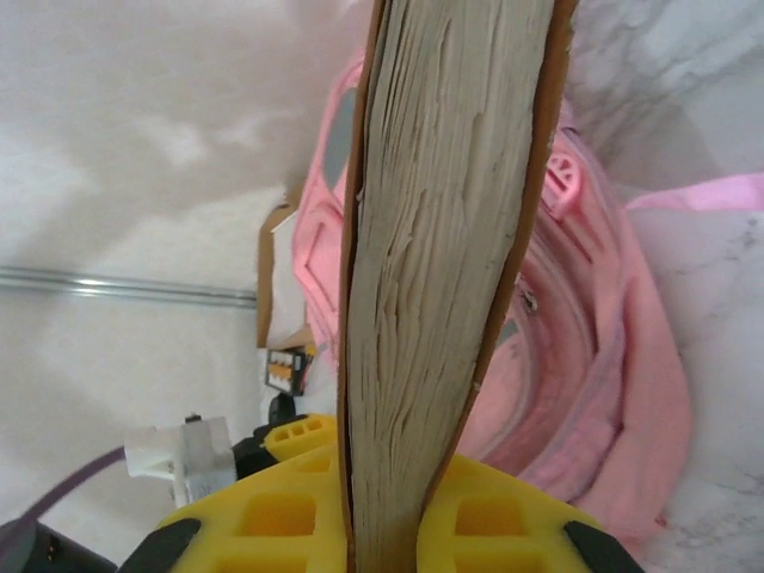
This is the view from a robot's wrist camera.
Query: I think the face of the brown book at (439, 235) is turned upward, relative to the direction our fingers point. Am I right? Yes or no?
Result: Yes.
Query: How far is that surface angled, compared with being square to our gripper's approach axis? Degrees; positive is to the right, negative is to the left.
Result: 1
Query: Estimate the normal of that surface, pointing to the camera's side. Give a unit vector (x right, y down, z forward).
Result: x=0.01, y=0.21, z=-0.98
